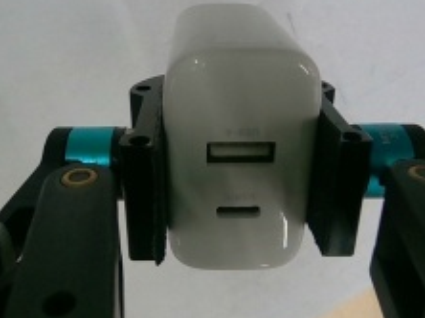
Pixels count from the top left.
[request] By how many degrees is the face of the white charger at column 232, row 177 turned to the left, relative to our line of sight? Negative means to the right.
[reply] -8
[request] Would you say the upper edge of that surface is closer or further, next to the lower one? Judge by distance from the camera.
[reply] closer
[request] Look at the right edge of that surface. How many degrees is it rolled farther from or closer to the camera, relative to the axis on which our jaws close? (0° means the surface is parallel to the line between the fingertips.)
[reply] farther by 1°
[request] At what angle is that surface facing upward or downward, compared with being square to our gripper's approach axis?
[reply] down by 1°
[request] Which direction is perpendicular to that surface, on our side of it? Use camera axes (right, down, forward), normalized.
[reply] x=0.09, y=0.43, z=-0.90
